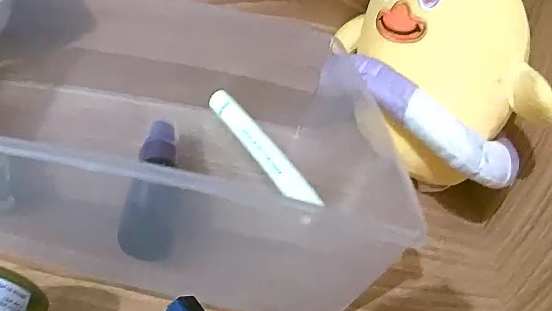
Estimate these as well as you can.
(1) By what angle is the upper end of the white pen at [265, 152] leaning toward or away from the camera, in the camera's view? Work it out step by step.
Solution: Ends: upper [211, 94]; lower [314, 212]
Axis, lower to upper (right, down, forward): (-0.60, -0.63, 0.49)
Result: away from the camera by 32 deg
